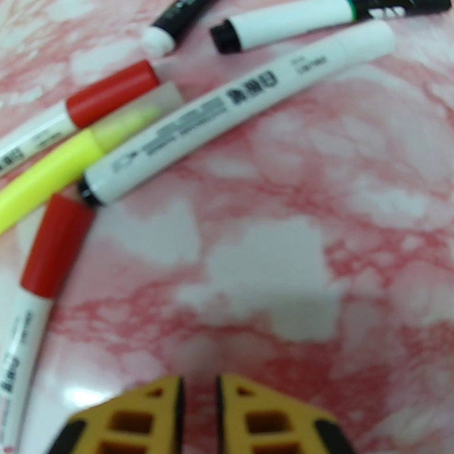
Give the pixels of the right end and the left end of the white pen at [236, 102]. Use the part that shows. [392, 31] and [84, 198]
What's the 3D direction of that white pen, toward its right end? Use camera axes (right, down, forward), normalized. (0.85, -0.52, 0.01)
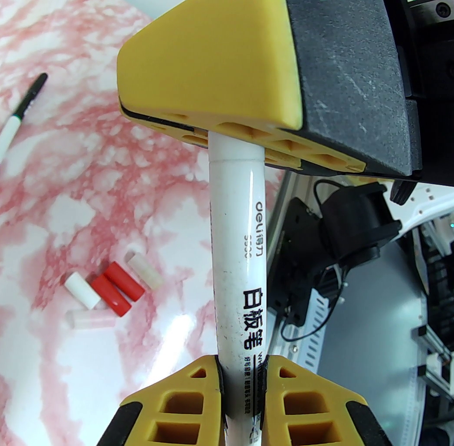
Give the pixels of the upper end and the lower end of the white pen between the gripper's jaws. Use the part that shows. [235, 131] and [243, 445]
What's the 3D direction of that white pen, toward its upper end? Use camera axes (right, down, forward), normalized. (-0.03, -1.00, -0.09)
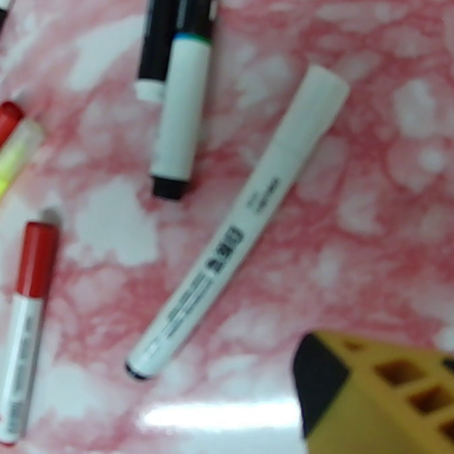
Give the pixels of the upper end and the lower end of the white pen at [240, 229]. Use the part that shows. [329, 70] and [134, 378]
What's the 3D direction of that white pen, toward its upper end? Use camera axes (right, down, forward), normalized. (0.52, -0.83, -0.22)
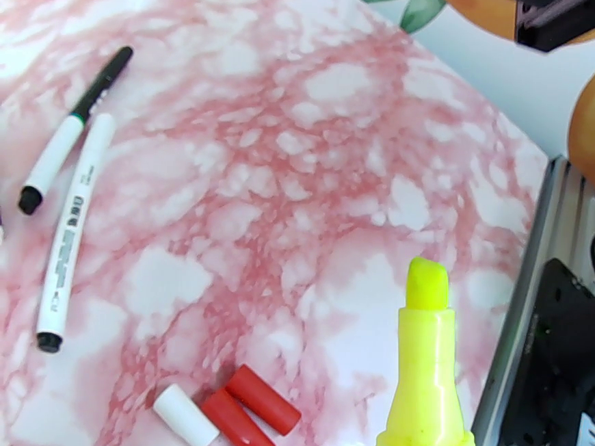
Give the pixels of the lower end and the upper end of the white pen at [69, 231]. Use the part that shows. [46, 352] and [109, 114]
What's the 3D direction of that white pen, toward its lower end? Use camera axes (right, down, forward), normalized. (0.02, 0.82, -0.58)
